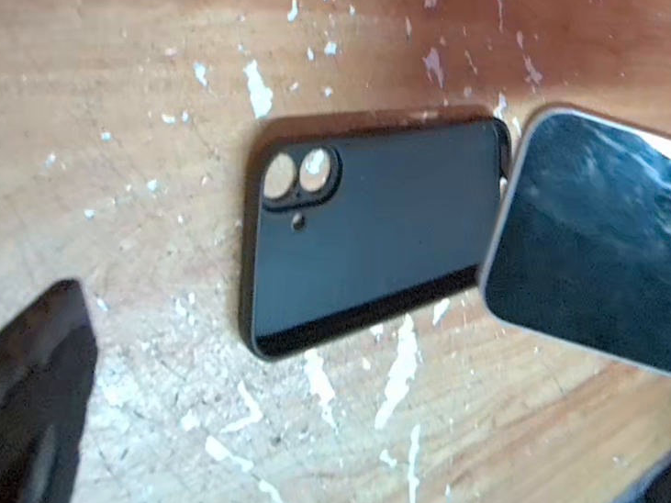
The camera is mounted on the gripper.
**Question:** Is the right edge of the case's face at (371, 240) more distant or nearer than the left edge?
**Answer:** more distant

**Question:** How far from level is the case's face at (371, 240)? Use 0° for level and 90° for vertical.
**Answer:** 0°

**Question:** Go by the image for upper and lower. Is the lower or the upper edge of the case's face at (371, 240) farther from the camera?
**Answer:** the lower edge

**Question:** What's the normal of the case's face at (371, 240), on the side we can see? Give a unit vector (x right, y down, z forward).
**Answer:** [0.59, 0.23, -0.77]

